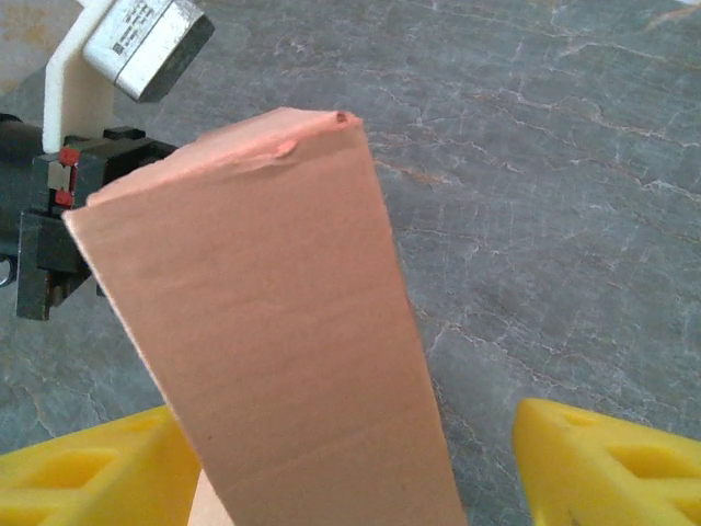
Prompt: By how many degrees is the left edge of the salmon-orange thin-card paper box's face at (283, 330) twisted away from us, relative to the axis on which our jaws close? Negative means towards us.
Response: -12

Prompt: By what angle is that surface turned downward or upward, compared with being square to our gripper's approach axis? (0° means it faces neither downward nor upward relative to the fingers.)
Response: 6 degrees up.

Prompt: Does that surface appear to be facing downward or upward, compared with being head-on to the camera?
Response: Down.

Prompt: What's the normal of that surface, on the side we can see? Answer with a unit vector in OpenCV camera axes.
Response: [0.20, 0.34, -0.92]

